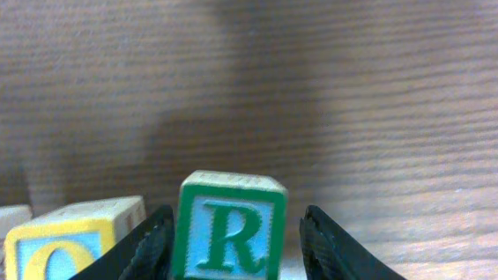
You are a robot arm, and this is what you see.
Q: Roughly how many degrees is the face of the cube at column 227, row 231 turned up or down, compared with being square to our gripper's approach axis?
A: 30° up.
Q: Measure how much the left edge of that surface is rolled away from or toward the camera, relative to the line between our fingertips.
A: 3° toward.
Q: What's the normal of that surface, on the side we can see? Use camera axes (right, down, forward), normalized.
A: [0.10, -0.01, -1.00]
